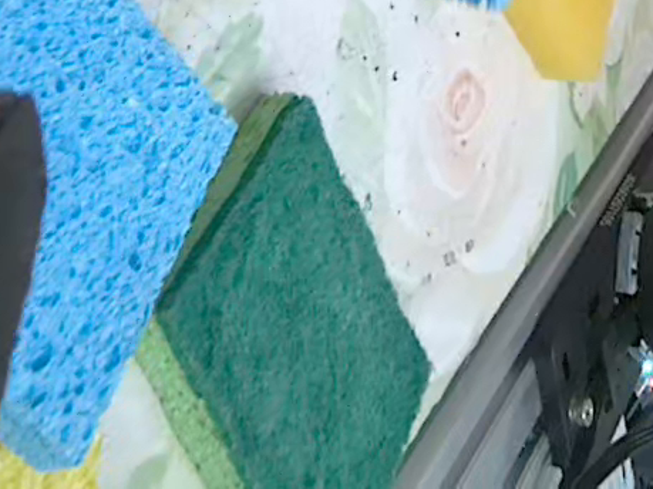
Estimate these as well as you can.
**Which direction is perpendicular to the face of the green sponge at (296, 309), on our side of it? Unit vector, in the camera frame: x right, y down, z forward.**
[0.78, 0.11, -0.61]

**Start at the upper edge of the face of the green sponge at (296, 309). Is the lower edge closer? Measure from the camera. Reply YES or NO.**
NO

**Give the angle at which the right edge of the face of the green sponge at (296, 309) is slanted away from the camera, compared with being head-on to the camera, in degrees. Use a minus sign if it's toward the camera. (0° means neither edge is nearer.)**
51

